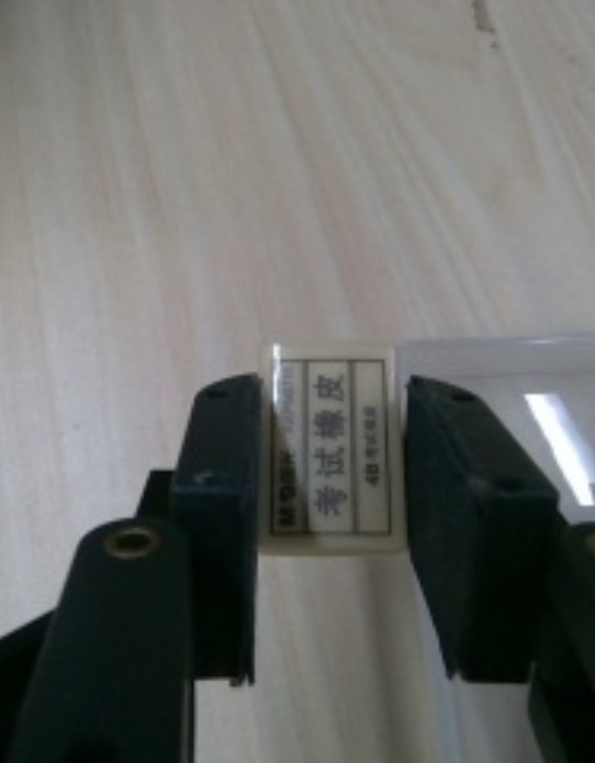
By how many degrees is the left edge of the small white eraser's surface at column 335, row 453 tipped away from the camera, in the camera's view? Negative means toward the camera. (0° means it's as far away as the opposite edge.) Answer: -8
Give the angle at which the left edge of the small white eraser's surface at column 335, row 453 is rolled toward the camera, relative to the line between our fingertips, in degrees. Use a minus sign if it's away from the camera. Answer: 2
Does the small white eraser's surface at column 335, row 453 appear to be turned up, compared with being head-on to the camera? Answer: yep
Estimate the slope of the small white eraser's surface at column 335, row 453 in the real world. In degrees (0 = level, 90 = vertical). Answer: 6°
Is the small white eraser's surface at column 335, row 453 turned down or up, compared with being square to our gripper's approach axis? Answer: up
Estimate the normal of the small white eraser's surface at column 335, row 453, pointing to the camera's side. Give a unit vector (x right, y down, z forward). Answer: x=0.08, y=-0.29, z=-0.95
